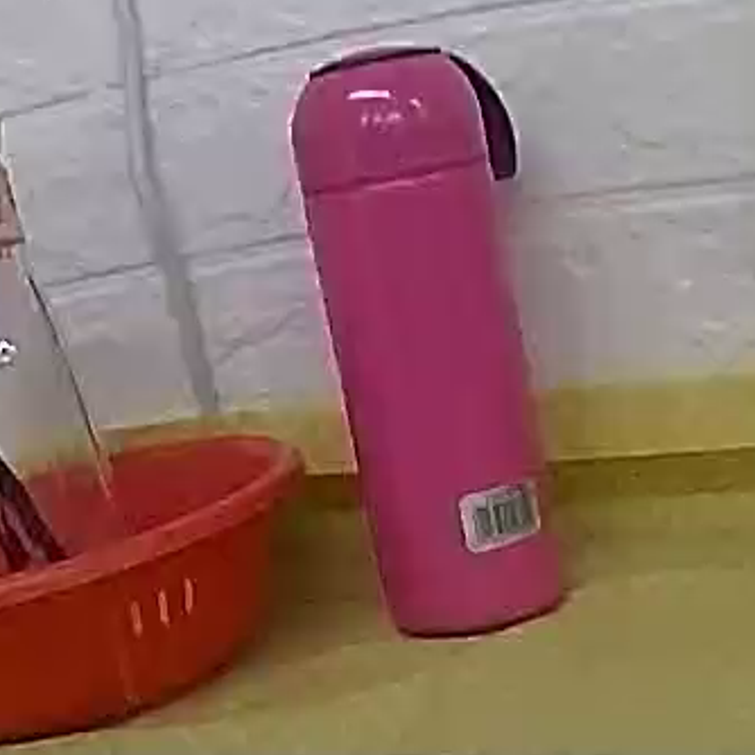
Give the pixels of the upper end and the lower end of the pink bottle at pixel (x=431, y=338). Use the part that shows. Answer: (x=386, y=48) and (x=477, y=631)
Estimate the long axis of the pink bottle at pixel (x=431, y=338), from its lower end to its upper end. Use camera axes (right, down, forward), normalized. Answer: (-0.17, -0.98, -0.10)
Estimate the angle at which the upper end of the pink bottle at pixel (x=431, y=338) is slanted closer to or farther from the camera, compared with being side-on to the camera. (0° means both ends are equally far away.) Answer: 5 degrees closer.
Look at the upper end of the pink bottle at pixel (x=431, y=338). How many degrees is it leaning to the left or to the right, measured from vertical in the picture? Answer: 9 degrees left.
